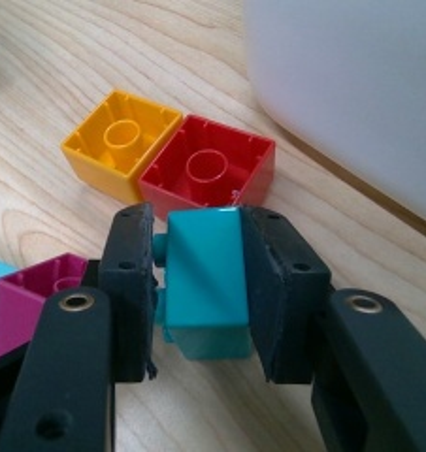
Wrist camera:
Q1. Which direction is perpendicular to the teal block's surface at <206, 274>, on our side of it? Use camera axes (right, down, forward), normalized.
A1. [0.04, -0.48, -0.87]

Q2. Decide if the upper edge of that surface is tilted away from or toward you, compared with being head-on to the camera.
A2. away

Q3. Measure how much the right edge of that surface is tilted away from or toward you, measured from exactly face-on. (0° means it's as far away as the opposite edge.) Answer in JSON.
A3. {"direction": "away", "degrees": 2}

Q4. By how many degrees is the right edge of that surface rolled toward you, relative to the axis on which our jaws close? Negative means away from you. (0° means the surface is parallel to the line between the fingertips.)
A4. 4

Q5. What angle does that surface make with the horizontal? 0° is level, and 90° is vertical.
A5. 8°

